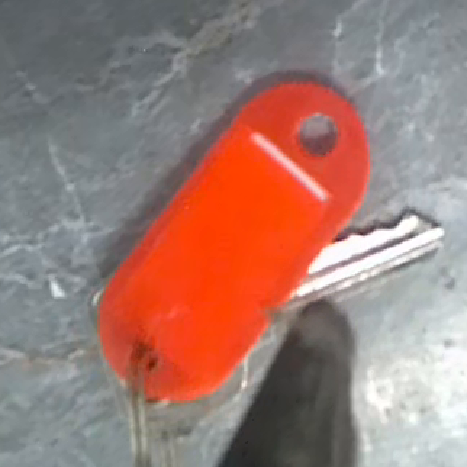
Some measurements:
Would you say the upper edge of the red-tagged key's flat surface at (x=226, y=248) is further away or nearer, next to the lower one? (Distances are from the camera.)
Nearer
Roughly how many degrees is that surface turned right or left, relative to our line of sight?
Left by 7°
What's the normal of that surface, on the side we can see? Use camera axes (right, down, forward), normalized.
[-0.10, 0.36, -0.93]
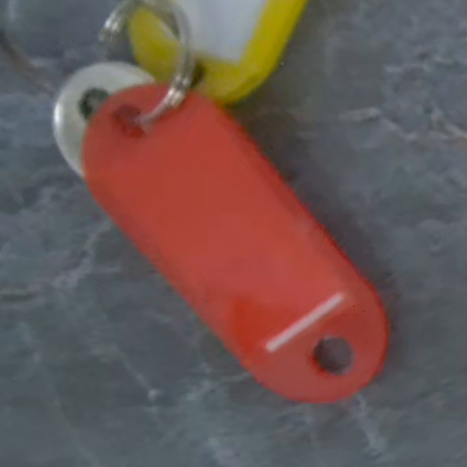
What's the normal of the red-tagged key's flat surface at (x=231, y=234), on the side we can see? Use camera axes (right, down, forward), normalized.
[-0.33, 0.05, -0.94]
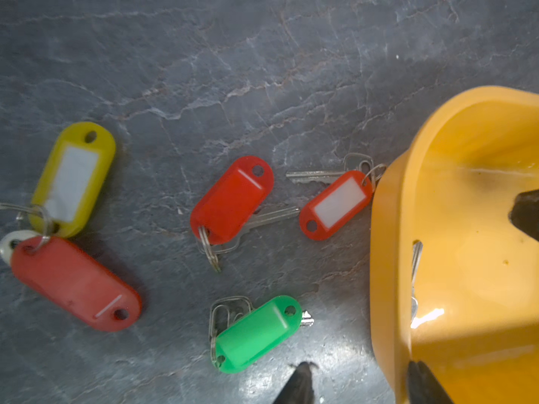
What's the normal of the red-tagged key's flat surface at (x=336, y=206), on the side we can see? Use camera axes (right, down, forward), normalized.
[-0.01, -0.02, -1.00]
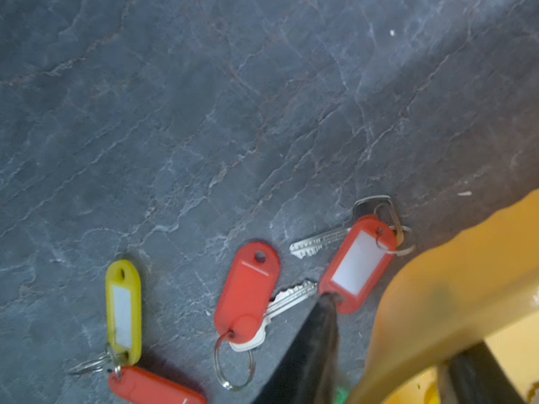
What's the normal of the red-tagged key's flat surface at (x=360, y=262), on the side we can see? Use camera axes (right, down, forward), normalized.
[-0.38, 0.34, -0.86]
